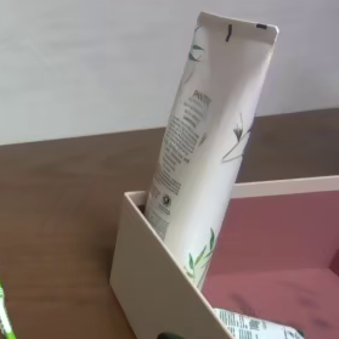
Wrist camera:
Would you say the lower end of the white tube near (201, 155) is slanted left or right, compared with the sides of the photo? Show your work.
Ends: lower (170, 281); upper (236, 11)
Result: Left.

